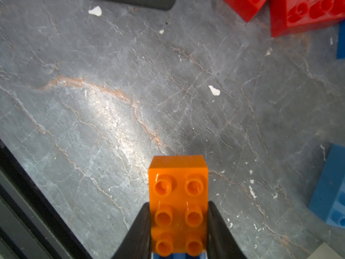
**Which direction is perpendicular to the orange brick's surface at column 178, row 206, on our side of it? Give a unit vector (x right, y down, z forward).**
(-0.06, 0.09, -0.99)

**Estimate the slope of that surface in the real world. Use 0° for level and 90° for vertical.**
5 deg

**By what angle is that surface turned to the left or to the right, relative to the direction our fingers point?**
1 deg to the left

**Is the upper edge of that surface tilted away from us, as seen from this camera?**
No

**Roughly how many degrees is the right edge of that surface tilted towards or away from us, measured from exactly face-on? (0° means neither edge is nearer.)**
1 deg towards us

